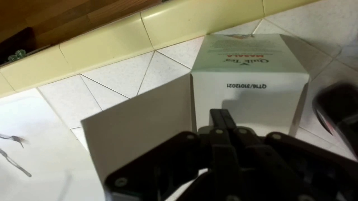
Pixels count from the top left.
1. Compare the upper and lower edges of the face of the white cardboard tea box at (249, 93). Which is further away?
lower
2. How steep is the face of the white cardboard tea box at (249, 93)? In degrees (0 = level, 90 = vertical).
2 degrees
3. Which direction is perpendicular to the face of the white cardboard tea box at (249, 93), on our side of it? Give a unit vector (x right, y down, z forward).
(-0.21, 0.54, -0.81)
